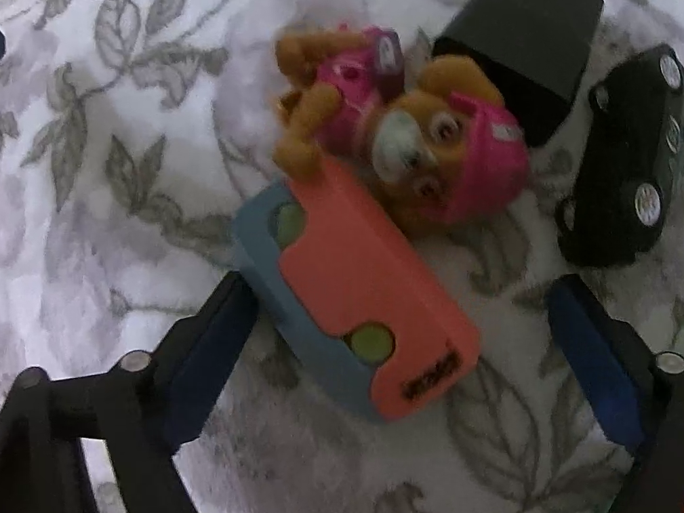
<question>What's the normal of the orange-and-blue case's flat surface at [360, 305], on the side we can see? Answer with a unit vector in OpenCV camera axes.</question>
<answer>x=-0.28, y=0.02, z=-0.96</answer>
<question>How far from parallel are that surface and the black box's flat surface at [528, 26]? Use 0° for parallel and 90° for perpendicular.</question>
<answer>16°</answer>
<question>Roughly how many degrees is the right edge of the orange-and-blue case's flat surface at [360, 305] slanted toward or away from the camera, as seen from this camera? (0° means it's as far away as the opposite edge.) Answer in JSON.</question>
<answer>{"direction": "toward", "degrees": 14}</answer>
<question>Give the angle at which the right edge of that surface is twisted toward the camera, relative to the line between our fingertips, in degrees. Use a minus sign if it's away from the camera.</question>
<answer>9</answer>
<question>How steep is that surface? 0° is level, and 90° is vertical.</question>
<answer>10°</answer>
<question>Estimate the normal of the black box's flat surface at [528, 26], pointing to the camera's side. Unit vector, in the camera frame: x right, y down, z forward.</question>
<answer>x=-0.10, y=-0.18, z=-0.98</answer>
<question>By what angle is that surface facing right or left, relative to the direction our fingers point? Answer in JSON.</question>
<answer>{"direction": "right", "degrees": 1}</answer>
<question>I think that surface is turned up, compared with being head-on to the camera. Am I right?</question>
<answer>yes</answer>
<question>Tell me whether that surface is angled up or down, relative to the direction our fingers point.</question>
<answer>up</answer>
